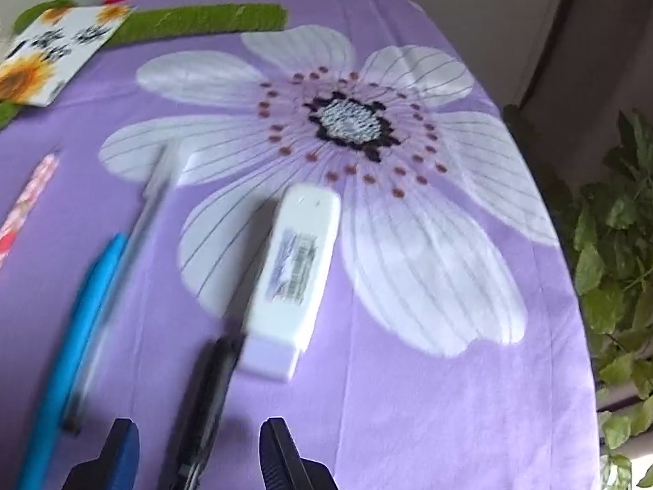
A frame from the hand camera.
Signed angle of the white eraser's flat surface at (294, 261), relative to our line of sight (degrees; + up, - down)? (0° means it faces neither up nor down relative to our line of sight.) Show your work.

Normal (right, down, forward): x=0.14, y=-0.44, z=-0.89
Result: 24

